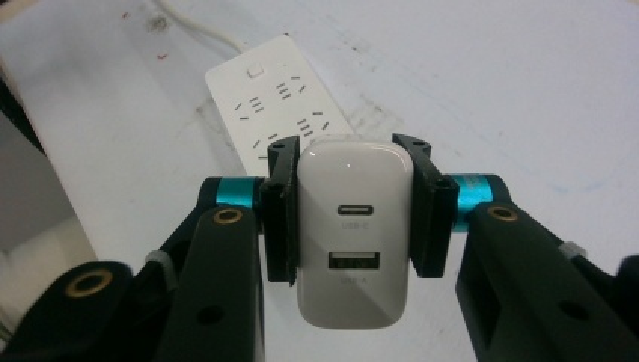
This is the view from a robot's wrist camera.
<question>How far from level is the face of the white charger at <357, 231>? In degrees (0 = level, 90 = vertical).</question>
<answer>34 deg</answer>
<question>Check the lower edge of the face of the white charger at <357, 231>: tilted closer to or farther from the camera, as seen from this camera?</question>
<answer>farther</answer>
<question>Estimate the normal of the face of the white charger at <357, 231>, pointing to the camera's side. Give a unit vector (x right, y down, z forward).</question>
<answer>[0.01, 0.15, -0.99]</answer>
